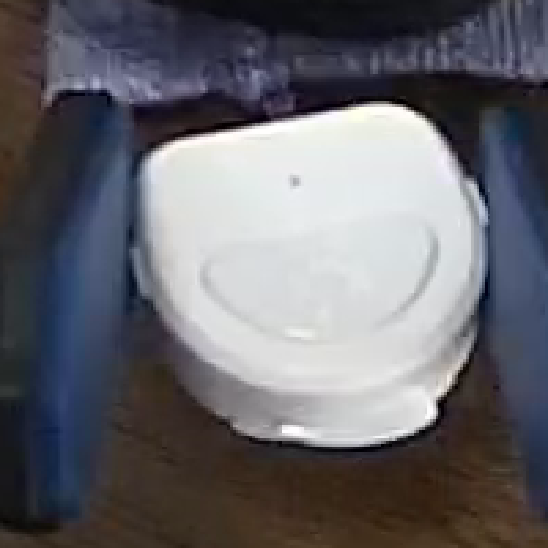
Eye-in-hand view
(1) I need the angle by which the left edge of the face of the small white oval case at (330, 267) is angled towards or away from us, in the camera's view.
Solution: 2 degrees away from us
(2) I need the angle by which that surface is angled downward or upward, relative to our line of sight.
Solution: 39 degrees upward
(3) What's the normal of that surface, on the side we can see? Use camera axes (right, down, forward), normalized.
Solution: [-0.04, -0.63, -0.78]
